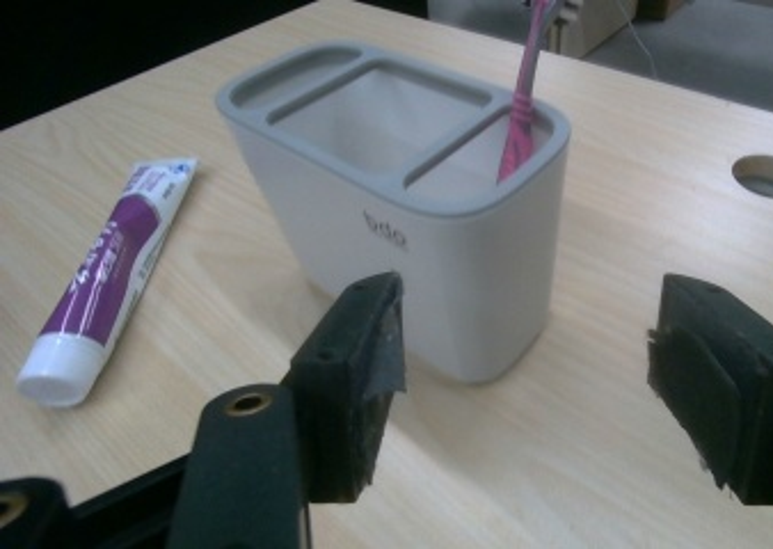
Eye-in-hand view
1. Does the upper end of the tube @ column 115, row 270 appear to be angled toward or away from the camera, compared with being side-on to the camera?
away
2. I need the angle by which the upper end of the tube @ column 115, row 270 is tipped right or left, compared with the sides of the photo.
right by 28°
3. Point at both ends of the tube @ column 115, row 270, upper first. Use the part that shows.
column 178, row 151 and column 43, row 405
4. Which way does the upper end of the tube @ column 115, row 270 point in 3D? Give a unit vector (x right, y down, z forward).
x=-0.02, y=-0.70, z=0.71
